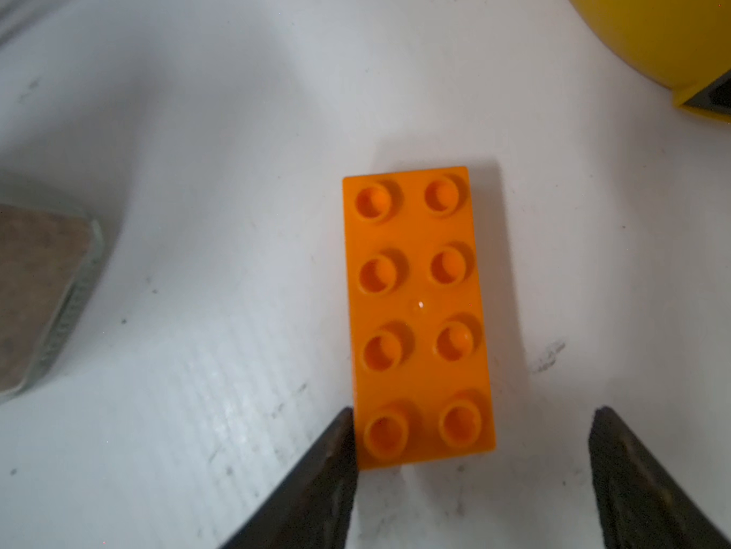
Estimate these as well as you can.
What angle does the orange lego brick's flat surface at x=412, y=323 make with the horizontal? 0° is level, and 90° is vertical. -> 2°
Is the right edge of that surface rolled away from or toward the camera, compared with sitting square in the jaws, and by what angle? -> away from the camera by 6°
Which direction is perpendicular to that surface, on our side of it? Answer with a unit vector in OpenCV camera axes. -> [-0.18, 0.01, -0.98]
